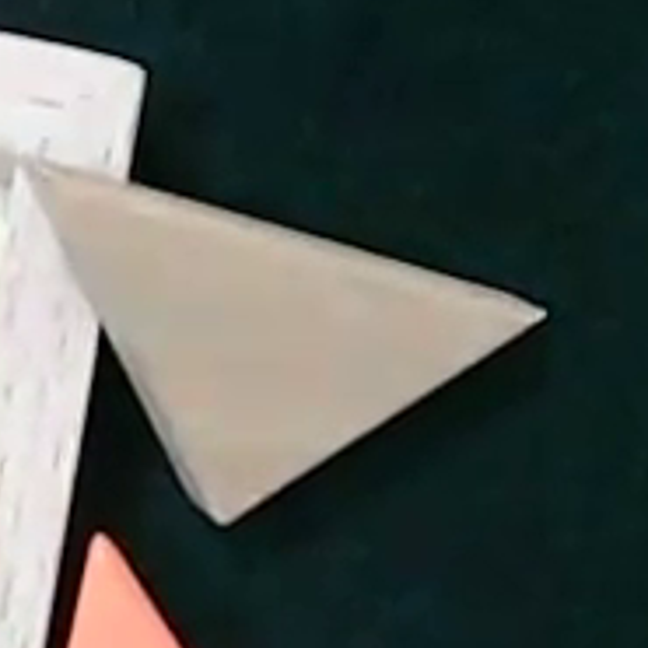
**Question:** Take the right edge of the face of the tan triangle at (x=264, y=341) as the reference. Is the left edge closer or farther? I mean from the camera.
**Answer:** Closer.

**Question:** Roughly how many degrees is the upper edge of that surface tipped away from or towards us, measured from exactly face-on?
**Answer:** Away by 5°.

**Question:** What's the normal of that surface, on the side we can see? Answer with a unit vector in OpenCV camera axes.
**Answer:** [0.19, -0.09, -0.98]

